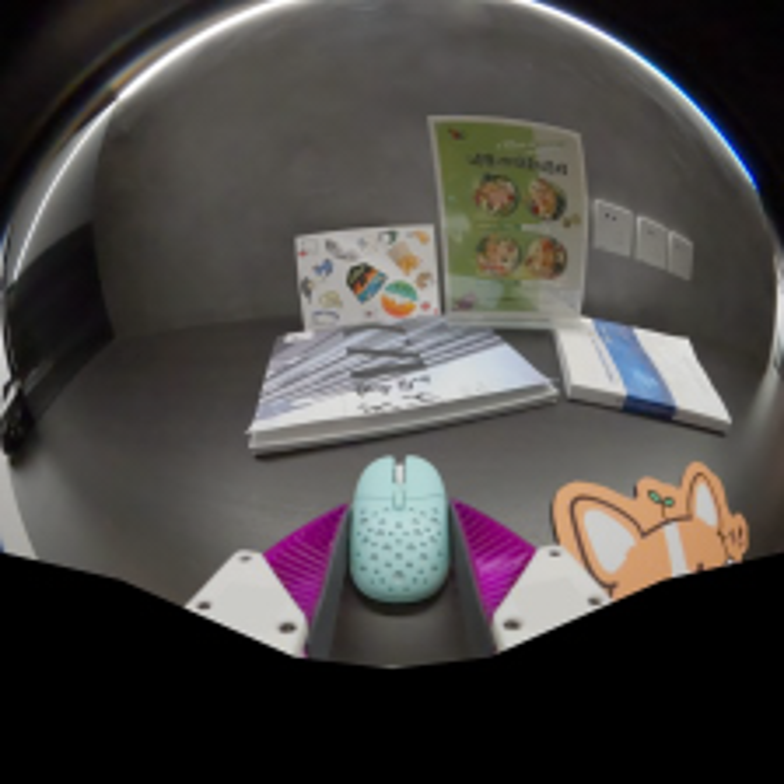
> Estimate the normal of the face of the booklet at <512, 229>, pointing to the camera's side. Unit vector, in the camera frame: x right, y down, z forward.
(-0.12, 0.57, -0.81)
